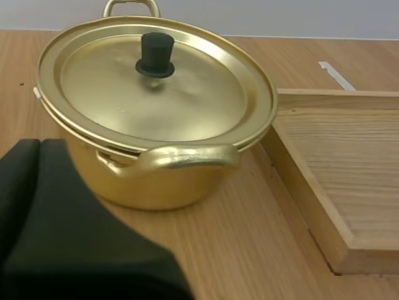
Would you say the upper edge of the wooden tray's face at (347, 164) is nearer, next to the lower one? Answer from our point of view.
No.

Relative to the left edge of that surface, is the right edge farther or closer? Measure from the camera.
Farther.

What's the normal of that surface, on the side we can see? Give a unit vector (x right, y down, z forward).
x=0.20, y=-0.72, z=-0.66

